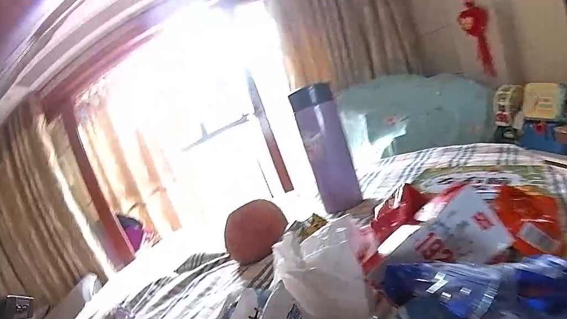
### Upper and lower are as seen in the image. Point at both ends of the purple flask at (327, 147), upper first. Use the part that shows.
(308, 86) and (346, 210)

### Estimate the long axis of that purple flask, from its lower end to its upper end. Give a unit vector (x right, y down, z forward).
[-0.34, -0.94, 0.02]

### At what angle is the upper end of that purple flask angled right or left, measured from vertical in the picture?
left by 17°

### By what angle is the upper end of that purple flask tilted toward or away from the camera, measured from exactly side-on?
0°

